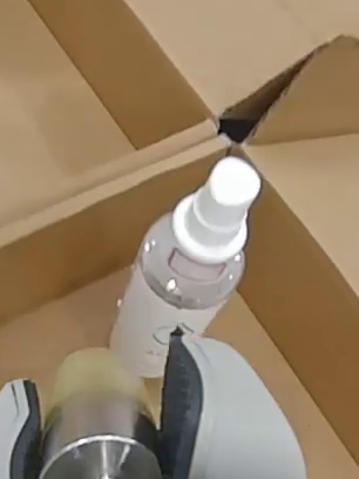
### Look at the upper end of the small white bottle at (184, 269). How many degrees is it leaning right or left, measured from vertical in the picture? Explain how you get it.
Ends: upper (250, 164); lower (122, 367)
Result: 32° right.

